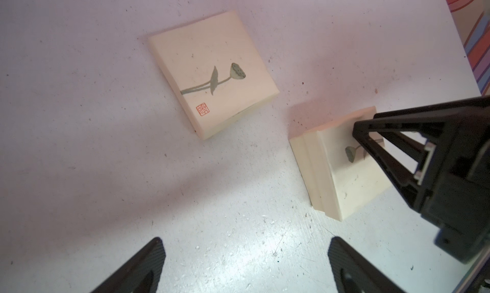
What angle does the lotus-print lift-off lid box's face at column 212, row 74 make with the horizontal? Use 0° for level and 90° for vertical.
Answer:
1 degree.
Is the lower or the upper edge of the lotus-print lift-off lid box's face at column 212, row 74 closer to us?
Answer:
Lower.
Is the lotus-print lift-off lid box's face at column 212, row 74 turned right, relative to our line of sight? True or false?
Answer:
True.
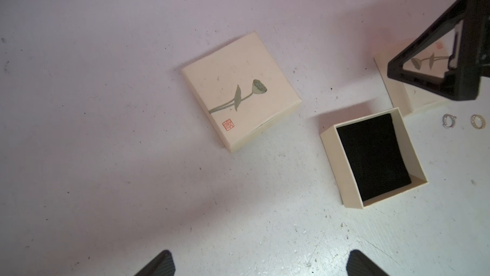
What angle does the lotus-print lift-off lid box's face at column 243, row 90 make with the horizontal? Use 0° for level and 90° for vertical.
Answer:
1 degree.
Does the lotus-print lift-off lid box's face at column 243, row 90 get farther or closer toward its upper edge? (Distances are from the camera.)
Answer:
Farther.
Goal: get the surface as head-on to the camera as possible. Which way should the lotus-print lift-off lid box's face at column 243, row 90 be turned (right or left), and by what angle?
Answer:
Turn it left by 3 degrees.
